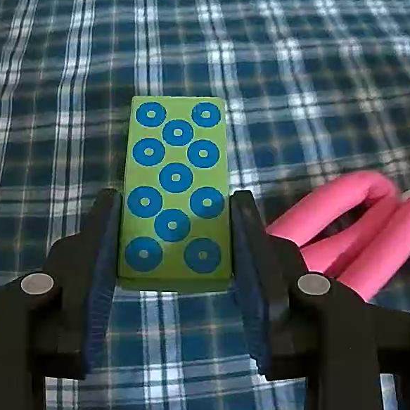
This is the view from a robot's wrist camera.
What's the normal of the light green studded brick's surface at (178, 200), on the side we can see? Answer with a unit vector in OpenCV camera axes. x=0.02, y=-0.38, z=-0.92
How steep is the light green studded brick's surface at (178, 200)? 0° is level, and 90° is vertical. 4°
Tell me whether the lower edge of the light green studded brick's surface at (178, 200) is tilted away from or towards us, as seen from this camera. towards us
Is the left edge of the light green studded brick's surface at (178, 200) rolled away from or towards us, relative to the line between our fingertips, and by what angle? 3° away from us
